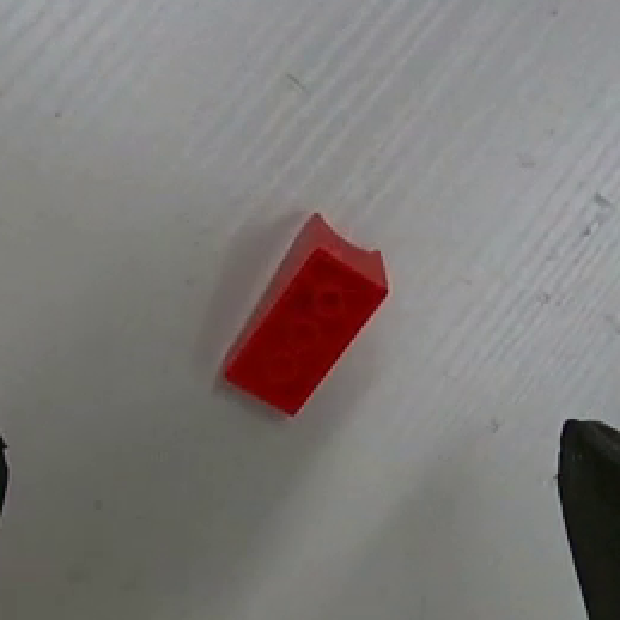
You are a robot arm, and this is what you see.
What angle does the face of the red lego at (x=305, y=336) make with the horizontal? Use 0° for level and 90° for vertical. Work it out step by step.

Normal (right, down, forward): x=0.04, y=0.38, z=-0.92
Up: x=0.21, y=0.13, z=-0.97
Result: 18 degrees.

